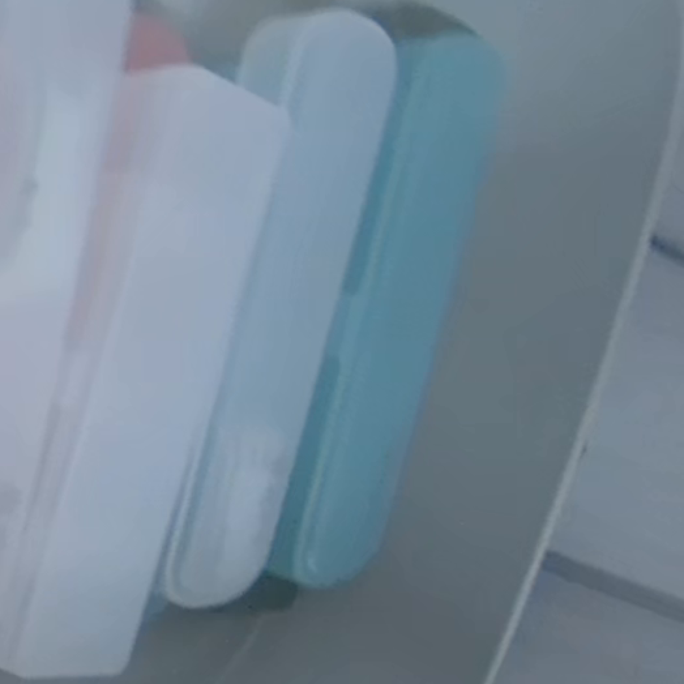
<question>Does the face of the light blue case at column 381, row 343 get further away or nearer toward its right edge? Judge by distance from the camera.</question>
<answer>further away</answer>
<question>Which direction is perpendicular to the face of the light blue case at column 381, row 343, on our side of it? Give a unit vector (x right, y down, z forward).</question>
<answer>[0.91, 0.16, -0.37]</answer>
